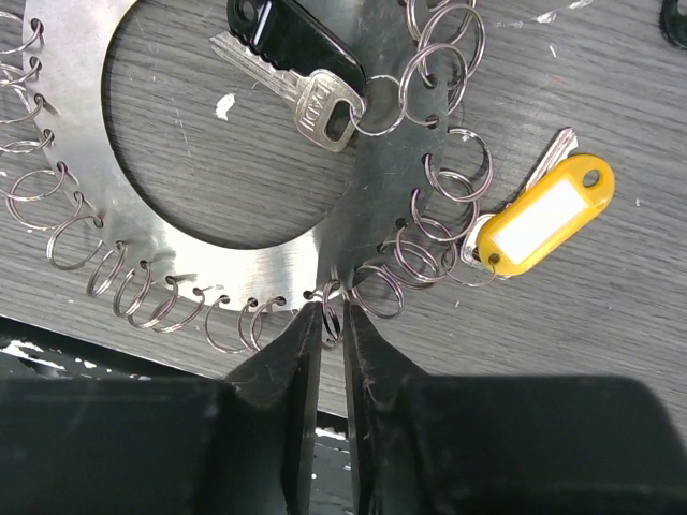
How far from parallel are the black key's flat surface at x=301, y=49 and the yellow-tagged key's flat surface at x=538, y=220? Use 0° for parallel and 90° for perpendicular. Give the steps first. Normal (right, down, forward): (-0.17, 0.45, -0.88)
Other normal: (-0.08, 0.26, -0.96)
Result: 13°
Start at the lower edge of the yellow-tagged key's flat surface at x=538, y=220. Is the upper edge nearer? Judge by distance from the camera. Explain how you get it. Normal (right, down, forward): (-0.08, 0.26, -0.96)
Result: yes
